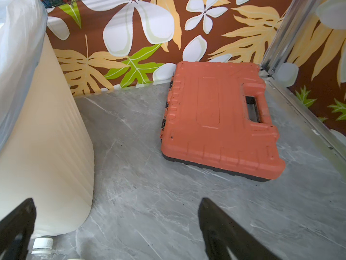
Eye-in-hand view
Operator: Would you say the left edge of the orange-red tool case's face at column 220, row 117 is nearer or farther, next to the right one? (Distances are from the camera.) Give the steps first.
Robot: Normal (right, down, forward): x=0.07, y=-0.57, z=-0.82
Result: nearer
